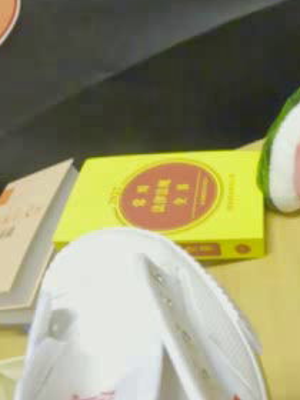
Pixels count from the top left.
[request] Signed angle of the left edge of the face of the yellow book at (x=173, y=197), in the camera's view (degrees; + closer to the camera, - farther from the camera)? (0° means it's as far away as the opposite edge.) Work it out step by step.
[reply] Normal (right, down, forward): (-0.24, -0.65, -0.72)
Result: -15
